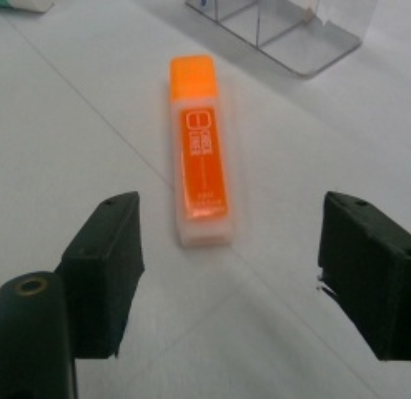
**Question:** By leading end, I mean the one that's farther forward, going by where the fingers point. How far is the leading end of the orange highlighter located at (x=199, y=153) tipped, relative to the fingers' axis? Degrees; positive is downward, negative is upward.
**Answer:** -42

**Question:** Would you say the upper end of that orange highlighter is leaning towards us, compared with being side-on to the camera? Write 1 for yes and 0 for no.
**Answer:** 0

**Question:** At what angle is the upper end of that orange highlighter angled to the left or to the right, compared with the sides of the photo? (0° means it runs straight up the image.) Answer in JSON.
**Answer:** {"direction": "left", "degrees": 6}

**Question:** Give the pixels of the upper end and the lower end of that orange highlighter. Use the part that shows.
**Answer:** (x=189, y=56) and (x=208, y=245)

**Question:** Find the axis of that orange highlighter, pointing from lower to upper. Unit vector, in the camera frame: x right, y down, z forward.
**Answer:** (-0.09, -0.86, 0.50)

